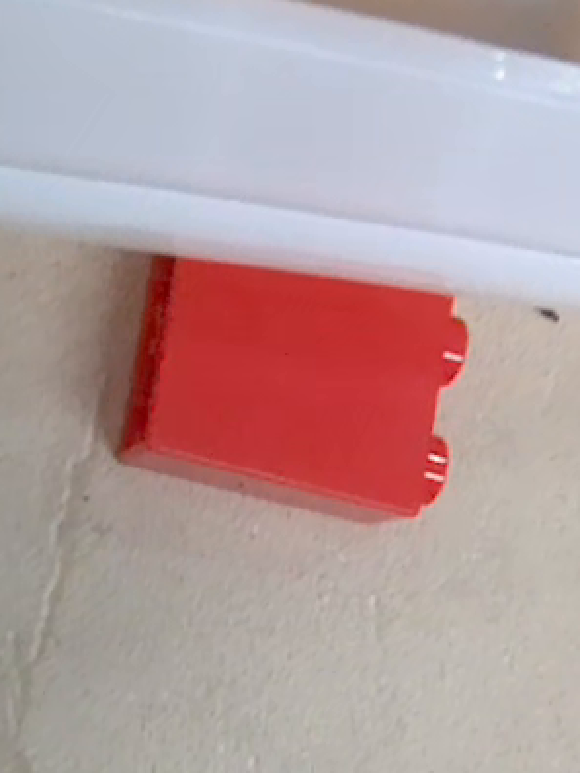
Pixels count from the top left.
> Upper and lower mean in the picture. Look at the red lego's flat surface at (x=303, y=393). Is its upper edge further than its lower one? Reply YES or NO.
YES
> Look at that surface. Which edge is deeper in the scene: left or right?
the right edge
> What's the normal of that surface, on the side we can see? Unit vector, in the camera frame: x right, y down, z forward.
[0.27, -0.18, -0.94]
